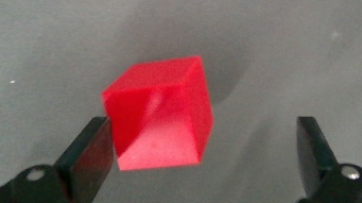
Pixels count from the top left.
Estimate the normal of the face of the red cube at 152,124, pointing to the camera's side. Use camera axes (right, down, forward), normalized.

[-0.16, 0.35, -0.92]

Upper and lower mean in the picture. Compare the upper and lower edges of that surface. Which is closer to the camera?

The upper edge.

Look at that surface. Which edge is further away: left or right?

The left edge.

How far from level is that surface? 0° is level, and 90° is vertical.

17 degrees.

